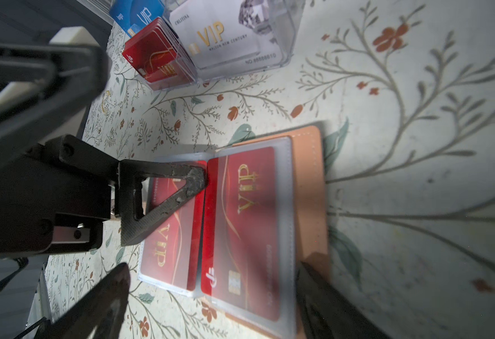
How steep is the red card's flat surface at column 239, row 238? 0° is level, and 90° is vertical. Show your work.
Normal (right, down, forward): x=-0.52, y=-0.20, z=-0.83
Up: x=-0.54, y=-0.20, z=-0.82
Result: 2°
